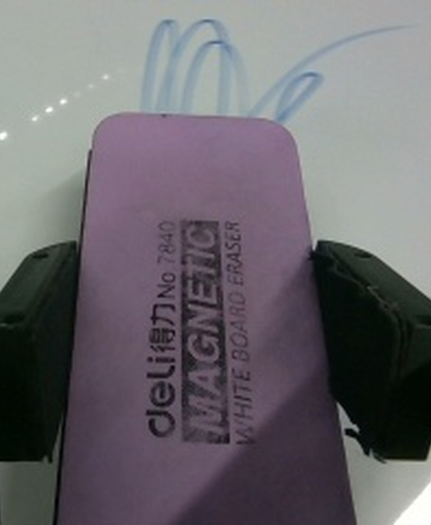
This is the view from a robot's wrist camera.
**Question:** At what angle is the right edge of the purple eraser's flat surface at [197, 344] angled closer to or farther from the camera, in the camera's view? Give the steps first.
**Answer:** Normal (right, down, forward): (0.15, -0.44, -0.89)
Result: 7 degrees farther

